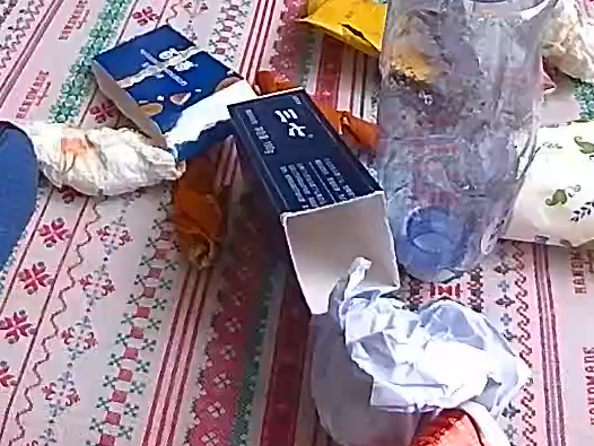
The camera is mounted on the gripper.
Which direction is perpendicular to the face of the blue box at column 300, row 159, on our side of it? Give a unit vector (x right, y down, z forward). [-0.07, -0.83, -0.56]
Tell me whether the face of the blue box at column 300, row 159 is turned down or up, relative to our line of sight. Up.
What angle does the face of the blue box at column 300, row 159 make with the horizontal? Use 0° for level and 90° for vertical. 24 degrees.
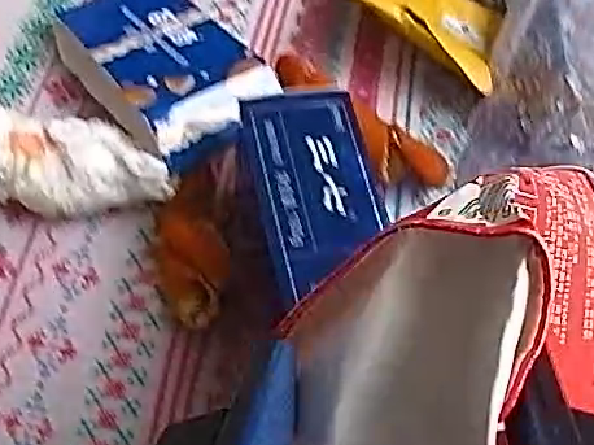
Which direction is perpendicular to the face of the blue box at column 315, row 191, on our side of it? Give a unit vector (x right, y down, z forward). [0.13, -0.53, -0.84]
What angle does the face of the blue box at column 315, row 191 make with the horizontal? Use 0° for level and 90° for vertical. 1 degree.
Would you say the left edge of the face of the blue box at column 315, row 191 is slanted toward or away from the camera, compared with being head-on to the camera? Toward.
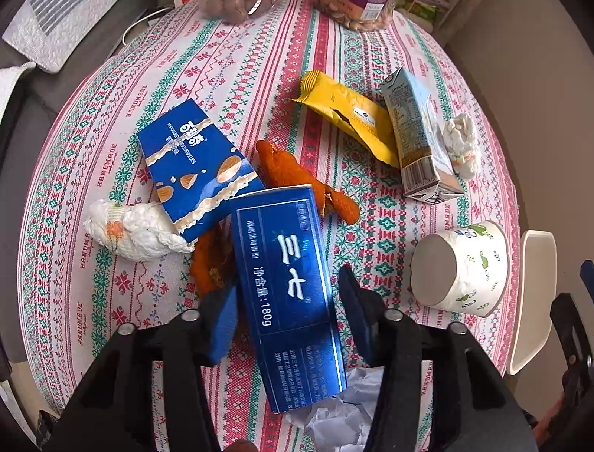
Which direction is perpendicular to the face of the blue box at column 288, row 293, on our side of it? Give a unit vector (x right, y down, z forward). [0.11, -0.16, -0.98]
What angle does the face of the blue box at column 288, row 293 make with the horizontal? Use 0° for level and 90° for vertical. 3 degrees.
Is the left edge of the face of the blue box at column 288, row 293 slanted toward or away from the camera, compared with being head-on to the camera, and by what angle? 4 degrees toward.
